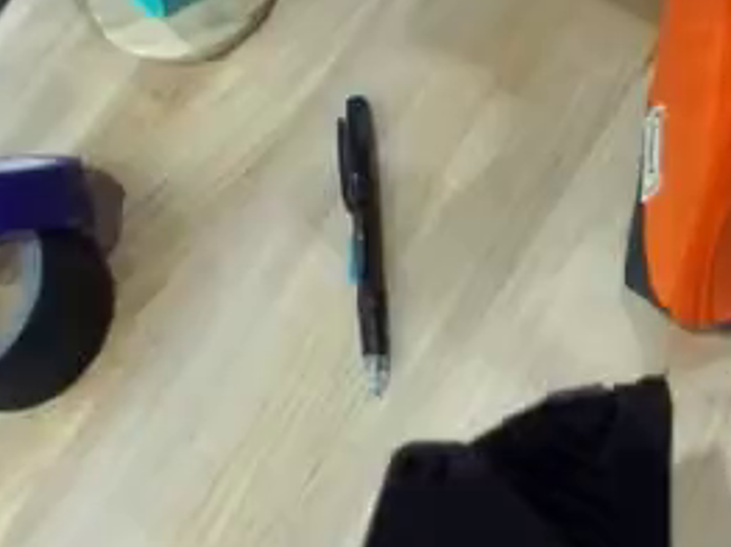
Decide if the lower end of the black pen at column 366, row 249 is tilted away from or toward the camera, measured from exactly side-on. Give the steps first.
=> Ends: lower column 379, row 395; upper column 353, row 99
Axis, upper to lower (right, down, forward): x=0.07, y=0.94, z=-0.34
Result: toward
